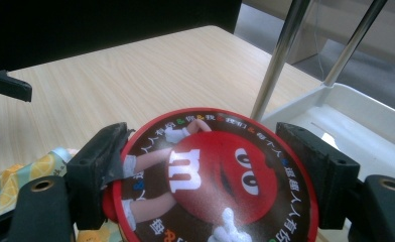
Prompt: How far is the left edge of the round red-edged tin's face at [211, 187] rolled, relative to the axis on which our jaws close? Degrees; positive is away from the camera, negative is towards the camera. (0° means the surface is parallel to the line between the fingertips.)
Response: -4

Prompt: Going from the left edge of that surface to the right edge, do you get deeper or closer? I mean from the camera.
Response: deeper

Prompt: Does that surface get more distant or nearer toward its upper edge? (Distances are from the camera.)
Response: more distant

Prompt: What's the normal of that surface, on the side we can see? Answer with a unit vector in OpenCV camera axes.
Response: [0.14, -0.64, -0.75]

